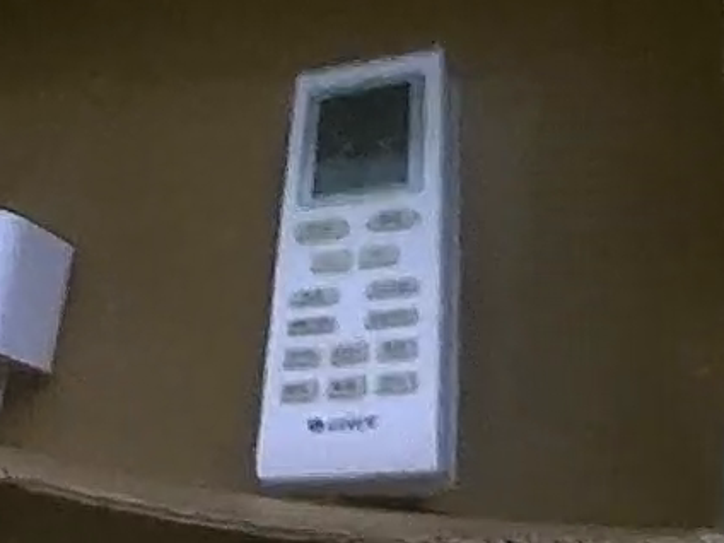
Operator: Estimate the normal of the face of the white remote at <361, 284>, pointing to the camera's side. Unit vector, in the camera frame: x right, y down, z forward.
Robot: [-0.33, -0.46, -0.82]
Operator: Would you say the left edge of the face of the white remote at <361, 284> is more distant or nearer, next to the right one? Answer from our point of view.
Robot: more distant
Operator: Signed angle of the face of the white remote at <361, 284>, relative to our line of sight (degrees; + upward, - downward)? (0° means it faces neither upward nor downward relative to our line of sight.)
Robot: 28
